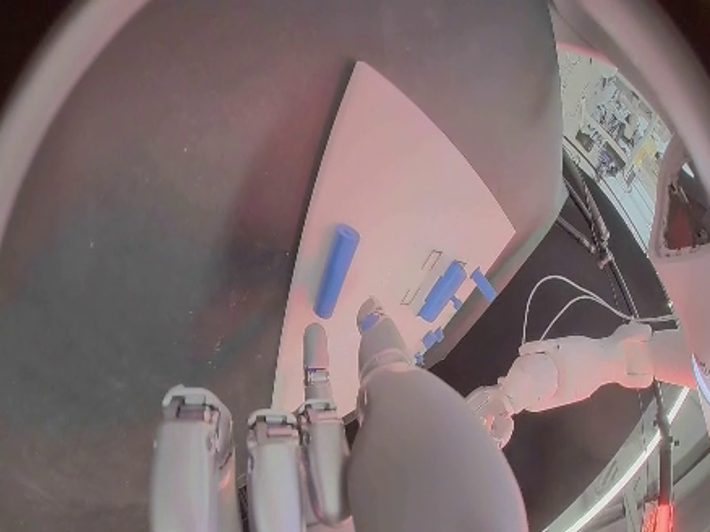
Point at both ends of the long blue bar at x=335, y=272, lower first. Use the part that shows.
x=321, y=317 and x=350, y=227

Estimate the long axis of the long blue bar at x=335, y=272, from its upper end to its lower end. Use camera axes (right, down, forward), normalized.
(-0.38, 0.80, 0.46)

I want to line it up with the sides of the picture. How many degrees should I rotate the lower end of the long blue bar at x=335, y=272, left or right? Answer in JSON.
{"turn": "right", "degrees": 18}

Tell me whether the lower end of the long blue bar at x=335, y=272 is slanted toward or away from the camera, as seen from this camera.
away

